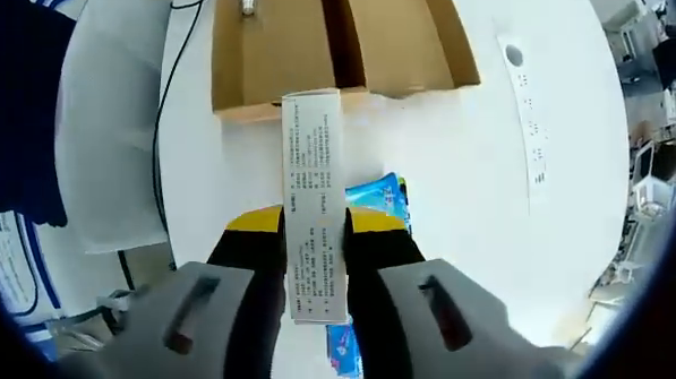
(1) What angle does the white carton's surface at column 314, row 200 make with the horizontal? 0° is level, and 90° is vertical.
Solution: 4°
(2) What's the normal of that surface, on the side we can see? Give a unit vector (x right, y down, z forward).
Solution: x=0.02, y=0.07, z=-1.00
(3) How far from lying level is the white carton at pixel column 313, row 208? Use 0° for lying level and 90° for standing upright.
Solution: 3°
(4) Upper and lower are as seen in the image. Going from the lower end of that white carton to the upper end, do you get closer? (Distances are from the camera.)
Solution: yes
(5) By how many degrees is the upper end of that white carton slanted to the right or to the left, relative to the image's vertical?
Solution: 2° left
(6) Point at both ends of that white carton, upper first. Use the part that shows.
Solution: column 310, row 90 and column 317, row 324
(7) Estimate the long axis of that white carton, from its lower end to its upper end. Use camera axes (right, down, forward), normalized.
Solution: x=-0.04, y=-1.00, z=-0.07
